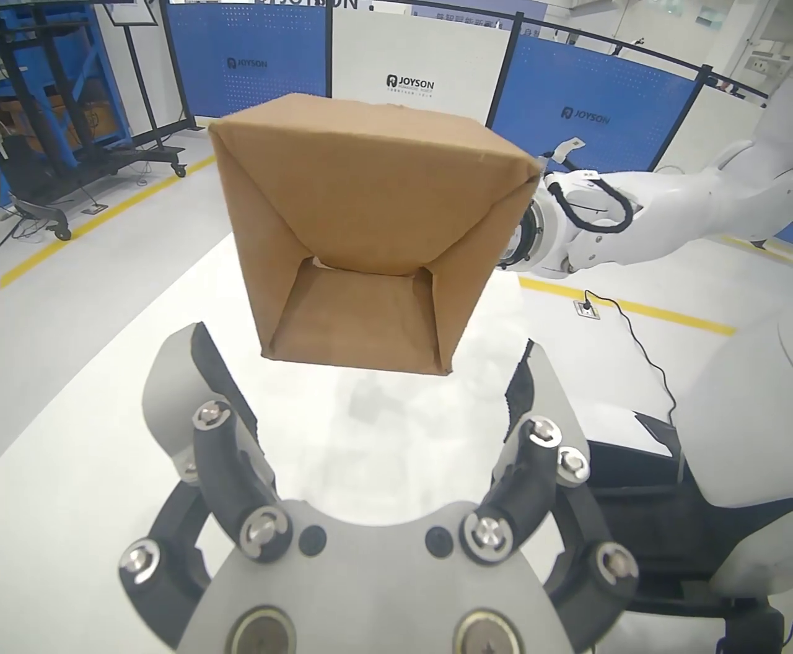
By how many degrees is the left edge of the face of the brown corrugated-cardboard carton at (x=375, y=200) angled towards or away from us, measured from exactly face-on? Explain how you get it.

Normal (right, down, forward): (0.00, 0.85, -0.53)
Result: away by 3°

